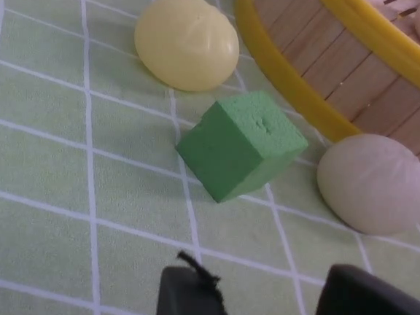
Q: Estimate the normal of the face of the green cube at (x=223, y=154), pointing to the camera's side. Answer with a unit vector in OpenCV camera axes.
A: [-0.59, 0.20, -0.78]
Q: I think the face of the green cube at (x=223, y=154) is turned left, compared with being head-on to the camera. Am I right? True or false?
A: True.
